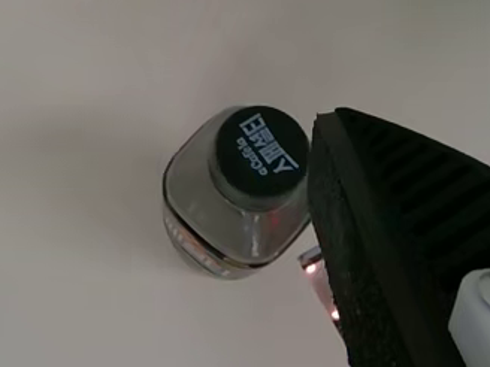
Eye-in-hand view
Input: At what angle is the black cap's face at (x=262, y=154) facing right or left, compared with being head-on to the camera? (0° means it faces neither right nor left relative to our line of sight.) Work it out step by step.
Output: Normal (right, down, forward): (0.15, -0.21, -0.97)
Result: 10 degrees right.
